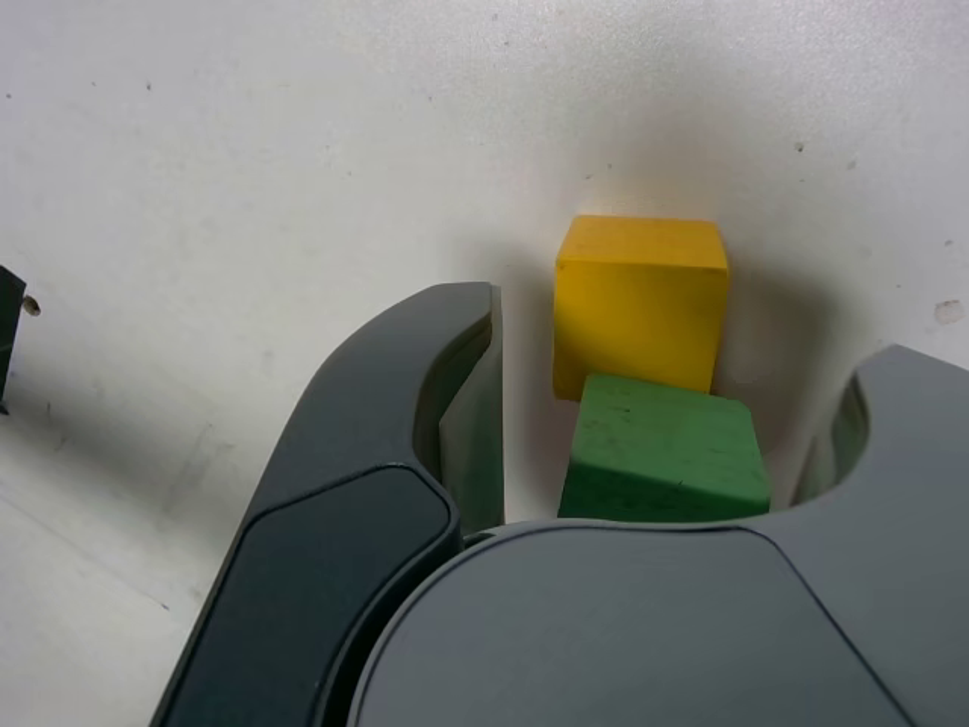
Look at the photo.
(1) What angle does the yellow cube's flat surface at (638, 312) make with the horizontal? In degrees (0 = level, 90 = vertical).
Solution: 6 deg
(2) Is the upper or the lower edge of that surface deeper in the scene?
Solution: the lower edge
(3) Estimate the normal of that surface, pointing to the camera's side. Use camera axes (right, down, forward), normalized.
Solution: (-0.23, 0.39, -0.89)
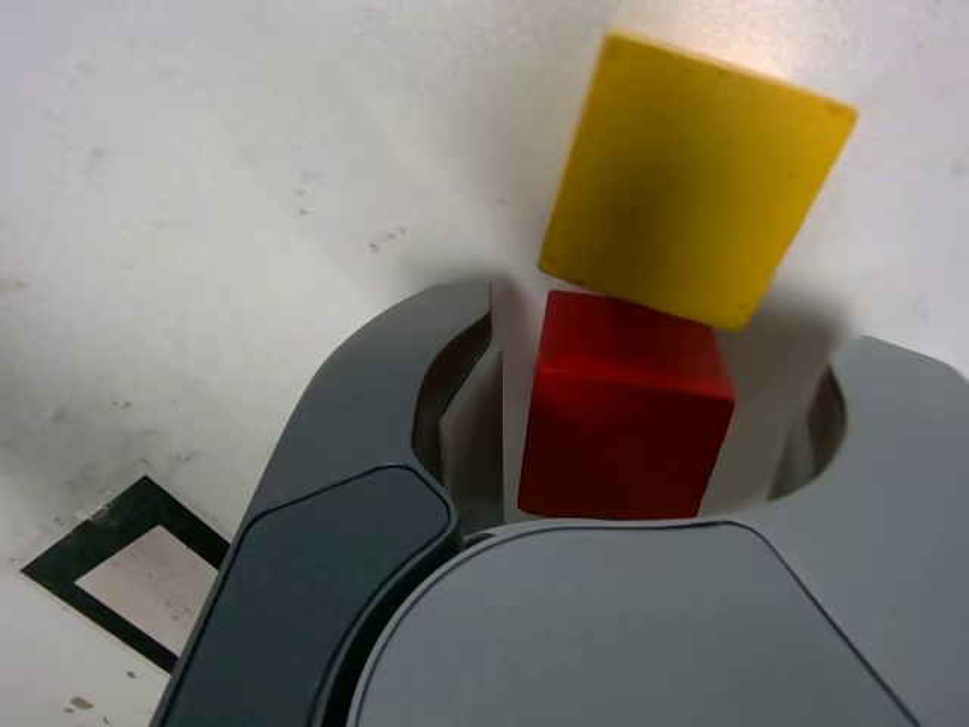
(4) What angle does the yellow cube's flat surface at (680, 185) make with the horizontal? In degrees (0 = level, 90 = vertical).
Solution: 2 deg
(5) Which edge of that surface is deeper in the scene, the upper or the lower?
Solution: the lower edge
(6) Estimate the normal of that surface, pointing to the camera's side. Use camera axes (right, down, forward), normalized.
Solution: (-0.21, 0.53, -0.82)
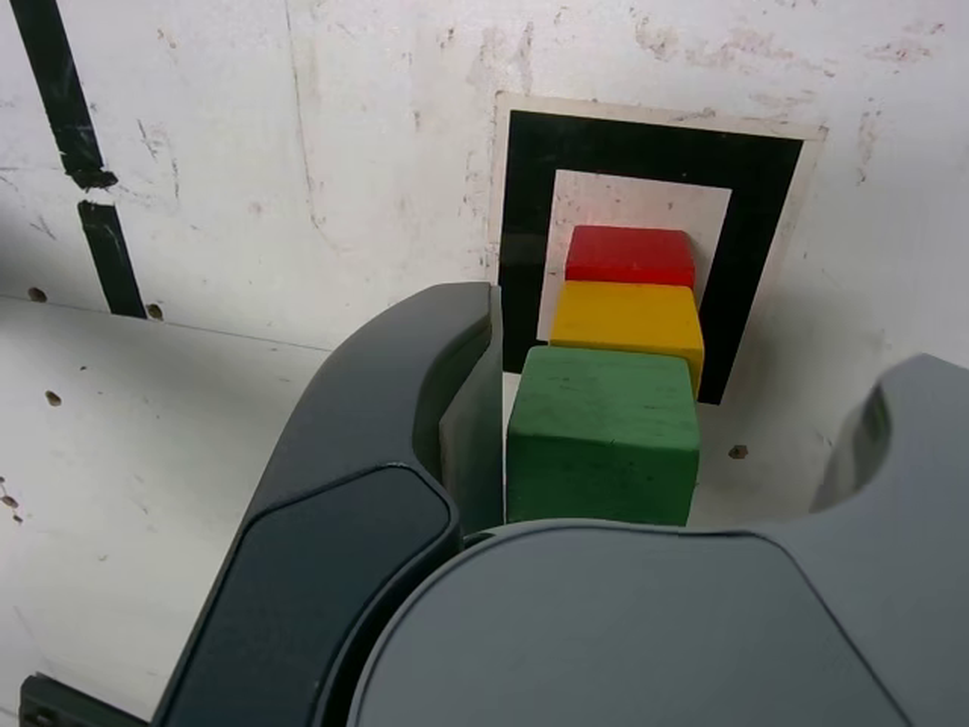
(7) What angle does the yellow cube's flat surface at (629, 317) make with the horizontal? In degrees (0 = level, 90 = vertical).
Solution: 90 deg
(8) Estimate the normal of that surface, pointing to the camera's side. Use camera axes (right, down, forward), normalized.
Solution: (-0.04, -0.86, -0.50)
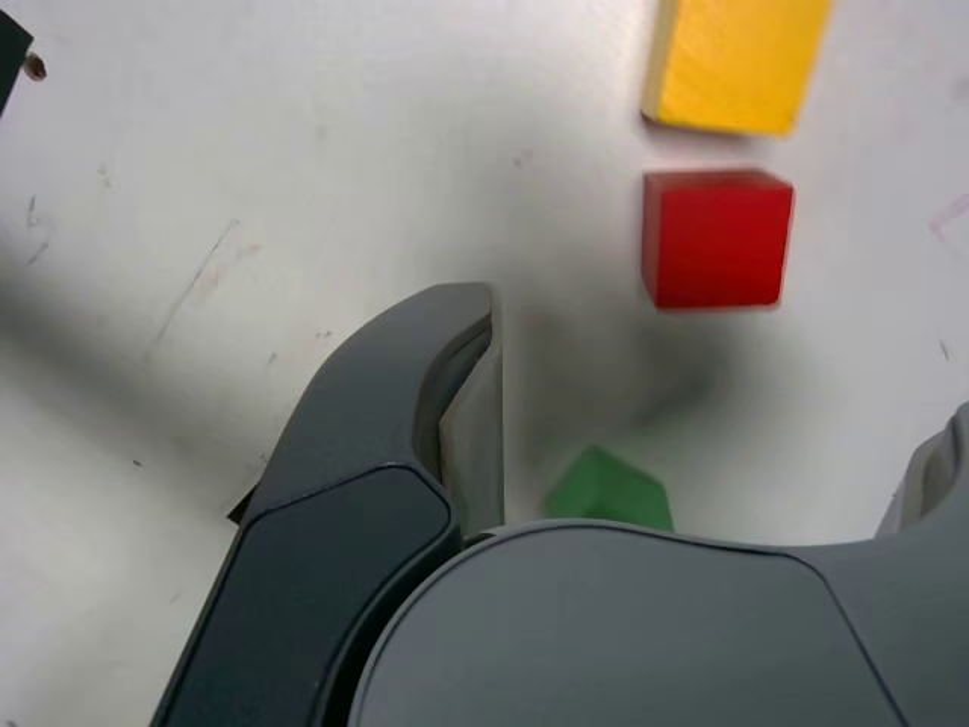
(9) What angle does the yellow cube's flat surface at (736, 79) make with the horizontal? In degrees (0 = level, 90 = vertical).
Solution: 5 deg
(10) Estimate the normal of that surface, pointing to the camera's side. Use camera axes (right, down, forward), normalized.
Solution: (-0.09, 0.51, -0.85)
